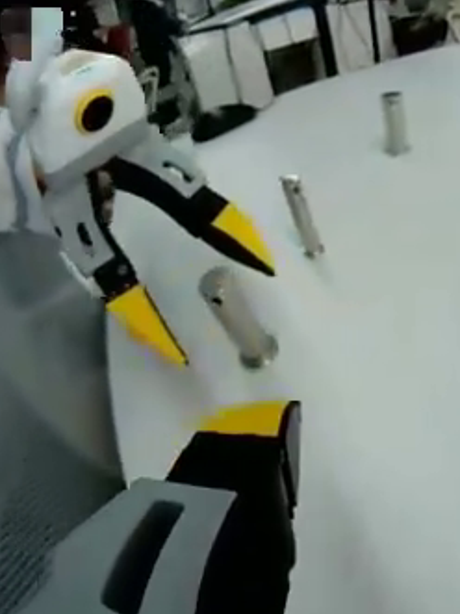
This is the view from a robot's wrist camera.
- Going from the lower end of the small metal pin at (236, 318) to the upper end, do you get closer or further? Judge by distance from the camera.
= closer
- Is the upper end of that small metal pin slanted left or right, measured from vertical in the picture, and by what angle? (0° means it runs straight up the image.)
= 34° left
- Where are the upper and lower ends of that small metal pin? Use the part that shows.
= (207, 271) and (268, 363)
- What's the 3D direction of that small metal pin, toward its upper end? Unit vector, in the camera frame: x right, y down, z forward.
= [-0.43, -0.65, -0.63]
